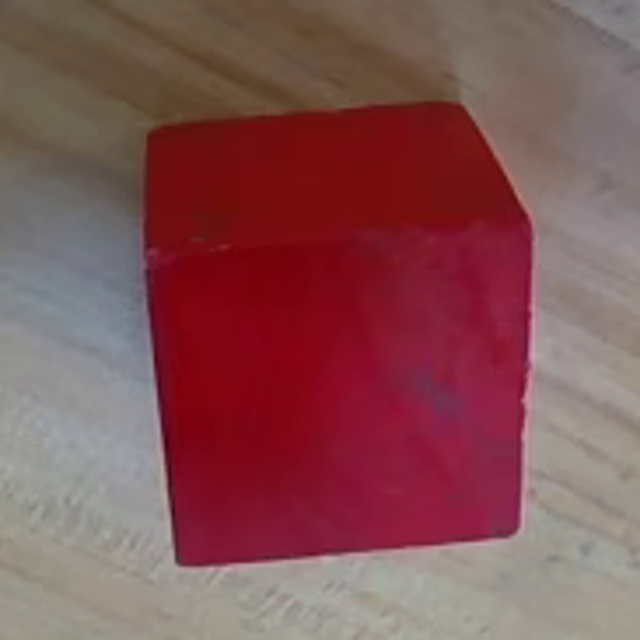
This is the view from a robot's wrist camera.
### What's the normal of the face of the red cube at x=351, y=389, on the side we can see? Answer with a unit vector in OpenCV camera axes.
x=0.13, y=0.41, z=-0.90

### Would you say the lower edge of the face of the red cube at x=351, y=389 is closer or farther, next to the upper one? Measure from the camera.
farther

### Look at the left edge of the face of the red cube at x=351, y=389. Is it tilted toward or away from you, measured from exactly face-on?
toward

